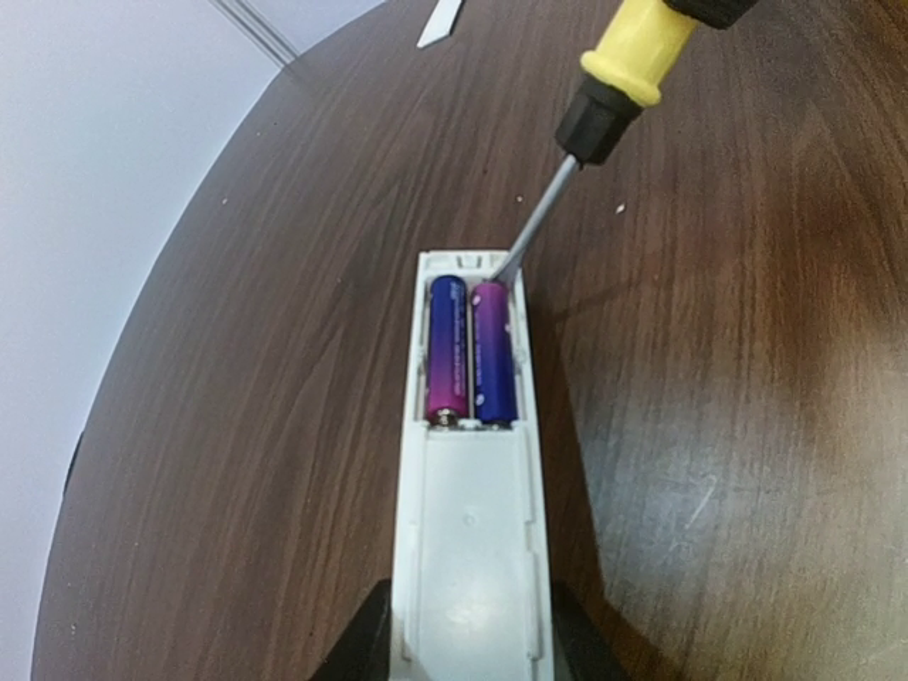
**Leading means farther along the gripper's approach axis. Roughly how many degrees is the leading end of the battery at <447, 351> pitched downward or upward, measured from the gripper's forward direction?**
Upward by 29 degrees

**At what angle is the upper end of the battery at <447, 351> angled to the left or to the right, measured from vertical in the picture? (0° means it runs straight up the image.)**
0 degrees

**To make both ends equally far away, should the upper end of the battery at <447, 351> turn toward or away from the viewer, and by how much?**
Turn it toward the viewer by 38 degrees

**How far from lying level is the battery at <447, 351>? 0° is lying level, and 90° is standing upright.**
5 degrees

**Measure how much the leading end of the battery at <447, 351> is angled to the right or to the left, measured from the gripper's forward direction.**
To the left by 2 degrees

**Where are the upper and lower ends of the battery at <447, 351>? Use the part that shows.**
<447, 275> and <447, 426>

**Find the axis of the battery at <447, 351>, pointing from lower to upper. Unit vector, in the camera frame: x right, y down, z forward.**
(-0.01, -0.78, 0.62)

